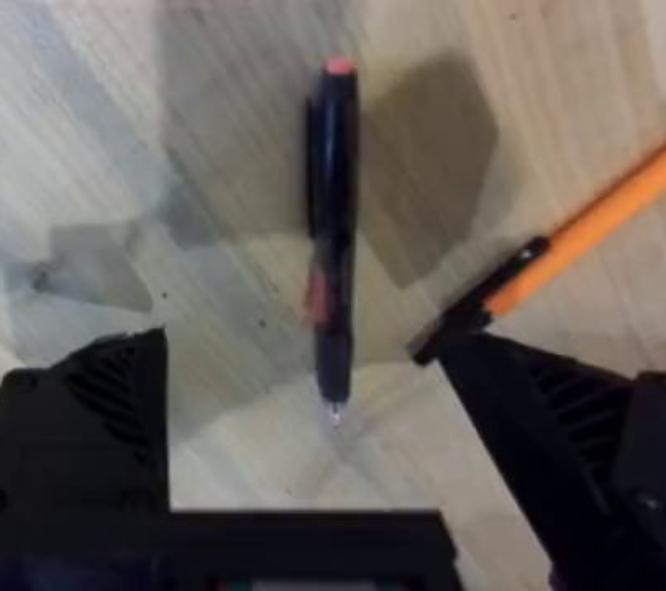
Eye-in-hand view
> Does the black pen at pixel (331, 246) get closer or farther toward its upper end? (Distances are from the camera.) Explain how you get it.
Ends: upper (332, 58); lower (331, 424)
Axis, lower to upper (right, down, forward): [0.00, -0.80, -0.60]
Result: Closer
